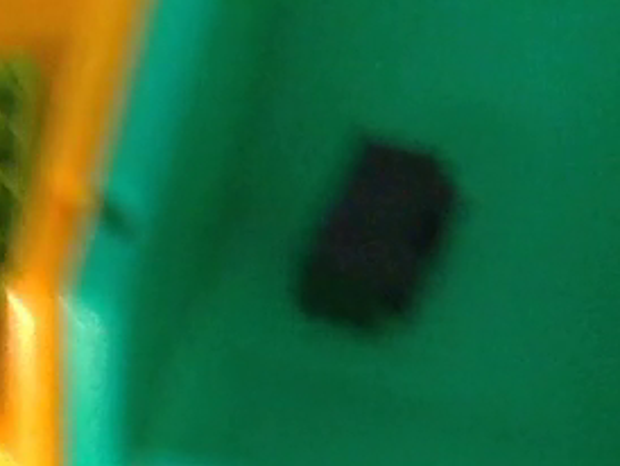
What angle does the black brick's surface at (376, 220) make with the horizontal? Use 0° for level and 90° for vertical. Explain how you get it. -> Normal (right, down, forward): (0.01, -0.40, -0.91)
Up: (-0.01, -0.38, -0.93)
Result: 2°
